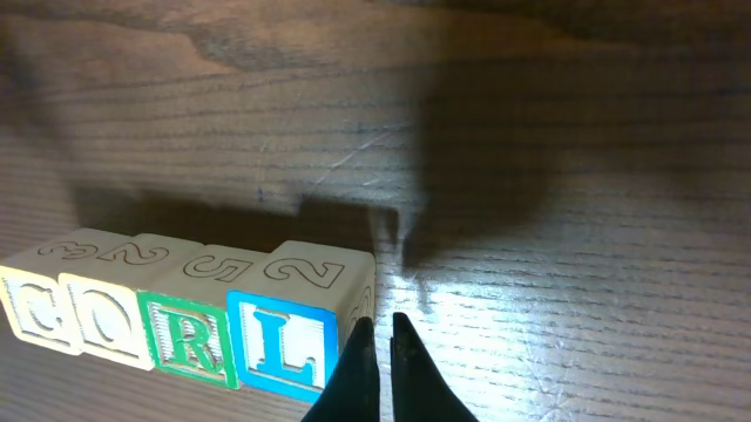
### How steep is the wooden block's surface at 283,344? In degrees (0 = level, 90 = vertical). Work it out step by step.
Normal (right, down, forward): x=-0.25, y=0.29, z=-0.92
Up: x=-0.28, y=0.33, z=-0.90
Result: 3 degrees.

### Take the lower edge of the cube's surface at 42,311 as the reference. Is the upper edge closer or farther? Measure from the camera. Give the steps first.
Normal (right, down, forward): x=-0.26, y=0.31, z=-0.92
Result: Closer.

